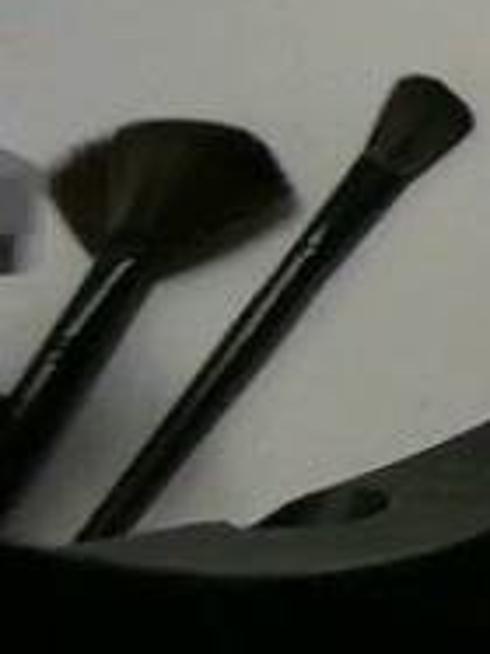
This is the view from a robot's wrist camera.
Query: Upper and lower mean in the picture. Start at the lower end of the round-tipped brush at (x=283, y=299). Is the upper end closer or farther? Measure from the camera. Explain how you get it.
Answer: Ends: upper (x=449, y=87); lower (x=90, y=544)
Axis, lower to upper (right, down, forward): [0.55, -0.83, 0.13]
Result: farther
